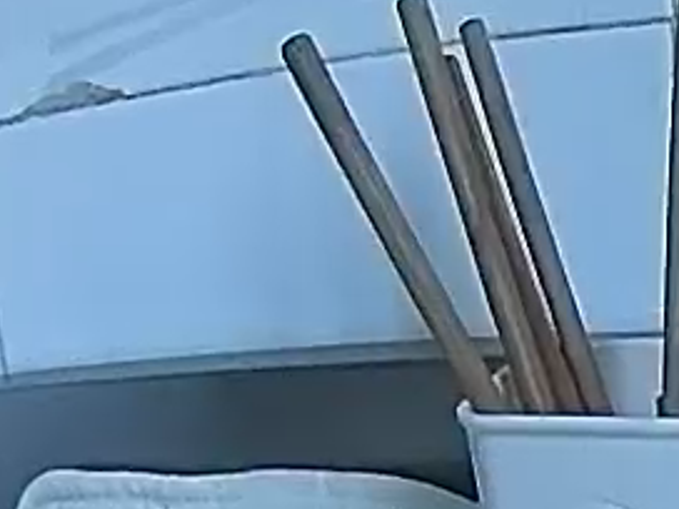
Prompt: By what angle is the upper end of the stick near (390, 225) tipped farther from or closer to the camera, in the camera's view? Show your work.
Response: Ends: upper (291, 35); lower (494, 413)
Axis, lower to upper (right, down, forward): (-0.50, -0.85, -0.14)
Result: 8 degrees closer

